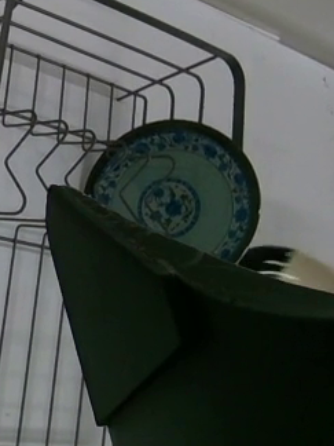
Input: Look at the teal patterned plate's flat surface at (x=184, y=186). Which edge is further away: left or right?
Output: The left edge.
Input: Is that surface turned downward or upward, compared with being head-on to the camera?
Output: Upward.
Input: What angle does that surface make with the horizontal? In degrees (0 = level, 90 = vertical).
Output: 70°.
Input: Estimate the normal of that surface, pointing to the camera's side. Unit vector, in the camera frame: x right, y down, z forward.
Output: [-0.35, -0.17, -0.92]
